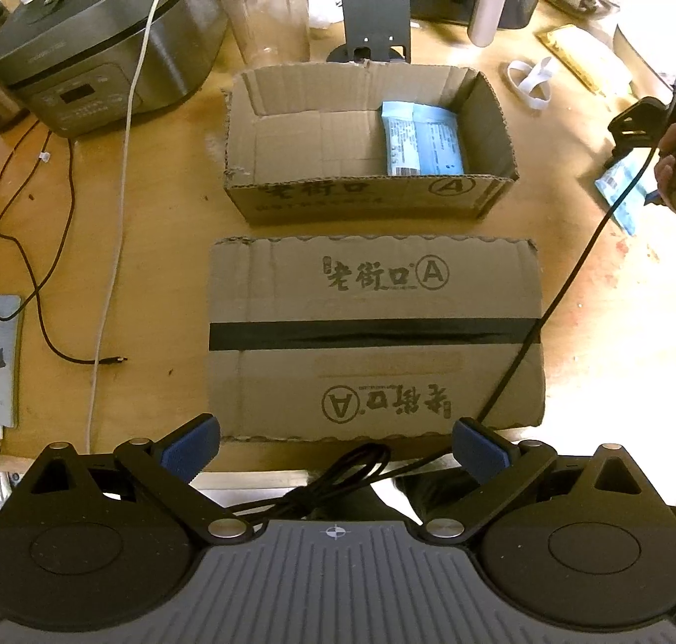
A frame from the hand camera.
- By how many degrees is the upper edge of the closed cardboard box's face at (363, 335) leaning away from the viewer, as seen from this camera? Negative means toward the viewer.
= 5
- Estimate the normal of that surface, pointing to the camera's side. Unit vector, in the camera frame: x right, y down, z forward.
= (0.01, -0.13, -0.99)
